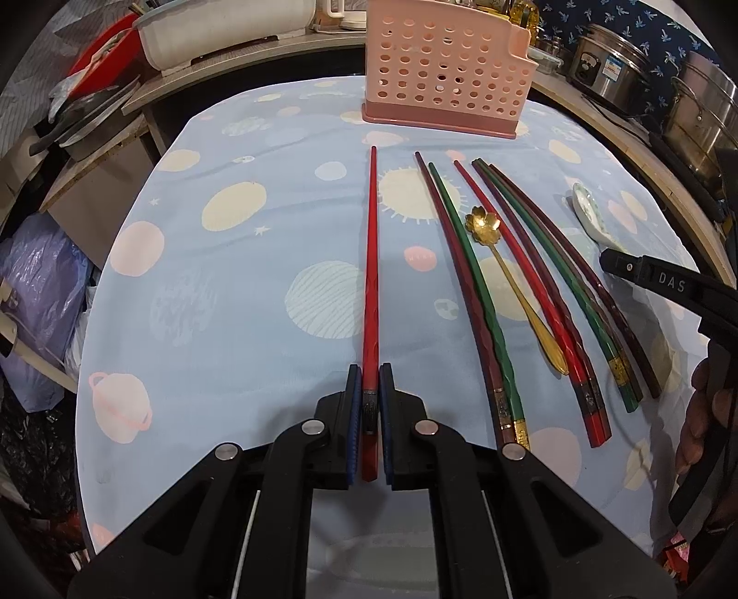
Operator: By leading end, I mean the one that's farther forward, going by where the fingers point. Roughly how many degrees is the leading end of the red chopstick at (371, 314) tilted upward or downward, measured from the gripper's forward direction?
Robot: 42 degrees upward.
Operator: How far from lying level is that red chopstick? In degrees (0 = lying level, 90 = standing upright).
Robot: 2 degrees.
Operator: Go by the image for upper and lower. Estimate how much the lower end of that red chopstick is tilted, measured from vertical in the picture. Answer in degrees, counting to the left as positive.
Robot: 1
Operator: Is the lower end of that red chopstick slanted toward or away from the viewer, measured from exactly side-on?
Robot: Toward the viewer.
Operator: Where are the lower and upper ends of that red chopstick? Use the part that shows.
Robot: (368, 481) and (373, 146)
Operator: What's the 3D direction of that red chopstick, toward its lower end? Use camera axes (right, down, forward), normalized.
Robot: (-0.02, 0.84, -0.54)
